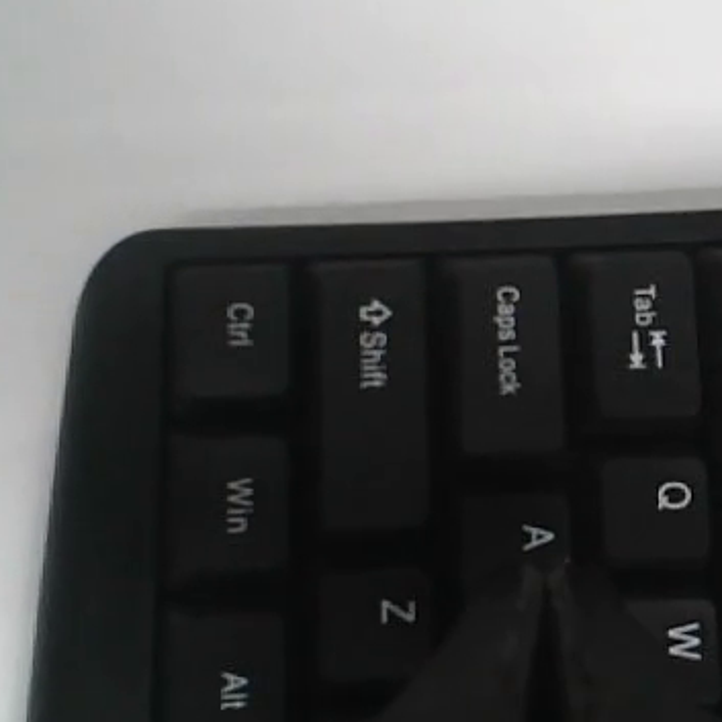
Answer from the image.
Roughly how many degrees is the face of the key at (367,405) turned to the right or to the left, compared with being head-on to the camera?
9° left
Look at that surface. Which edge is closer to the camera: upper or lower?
Lower
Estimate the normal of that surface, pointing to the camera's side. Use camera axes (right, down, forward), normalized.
x=-0.16, y=-0.23, z=-0.96
